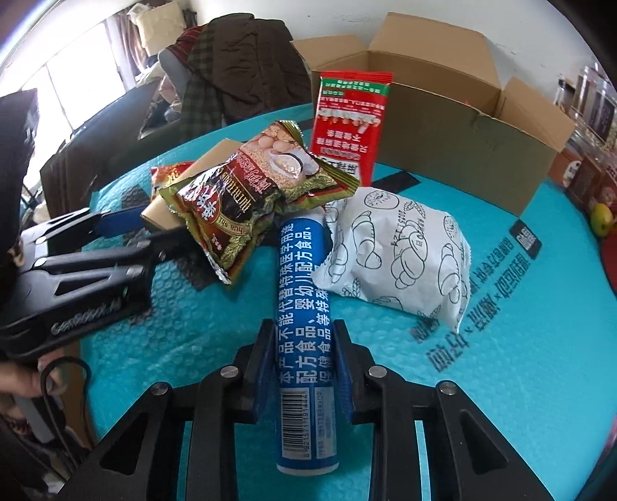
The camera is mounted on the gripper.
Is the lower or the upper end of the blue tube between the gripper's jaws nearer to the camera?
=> the lower end
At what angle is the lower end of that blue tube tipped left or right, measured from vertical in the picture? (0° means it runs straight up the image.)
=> right by 2°
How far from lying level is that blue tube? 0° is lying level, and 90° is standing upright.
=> 2°
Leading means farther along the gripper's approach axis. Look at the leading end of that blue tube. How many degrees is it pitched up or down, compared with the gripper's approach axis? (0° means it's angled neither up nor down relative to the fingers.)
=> up by 45°
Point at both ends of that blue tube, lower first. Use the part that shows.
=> (309, 476) and (299, 217)
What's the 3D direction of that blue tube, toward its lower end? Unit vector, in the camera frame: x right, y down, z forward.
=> [0.05, 0.84, -0.55]
